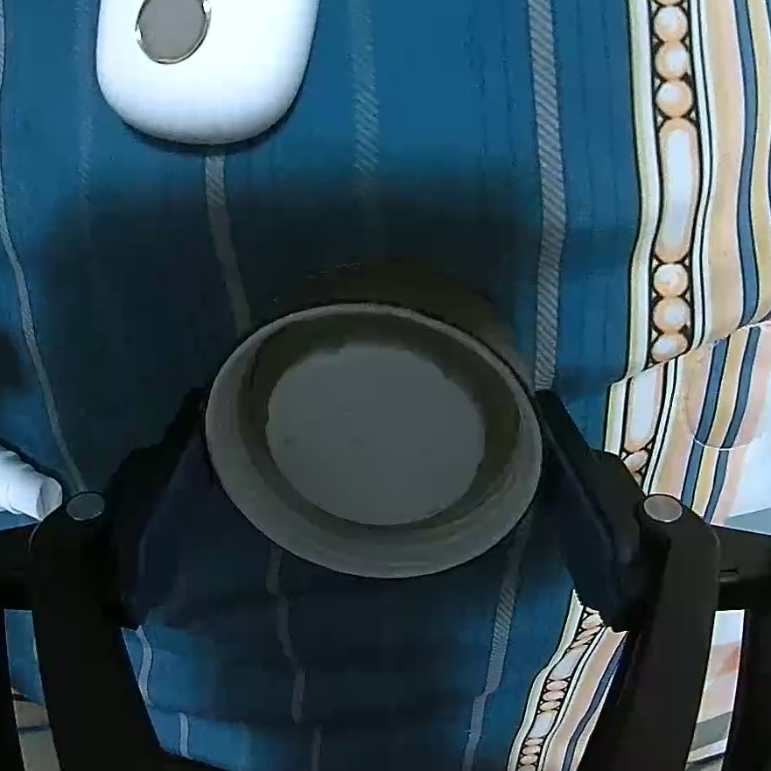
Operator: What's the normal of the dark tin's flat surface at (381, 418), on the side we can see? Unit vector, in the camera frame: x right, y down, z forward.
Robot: x=-0.08, y=0.40, z=-0.91
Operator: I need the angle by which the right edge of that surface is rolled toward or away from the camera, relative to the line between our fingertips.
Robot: Toward the camera by 6°.
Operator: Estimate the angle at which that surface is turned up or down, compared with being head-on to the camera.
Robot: Down by 27°.
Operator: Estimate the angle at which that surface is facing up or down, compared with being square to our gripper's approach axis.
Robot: Up by 5°.
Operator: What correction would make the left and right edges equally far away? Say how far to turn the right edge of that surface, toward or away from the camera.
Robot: Turn it away from the camera by 5°.
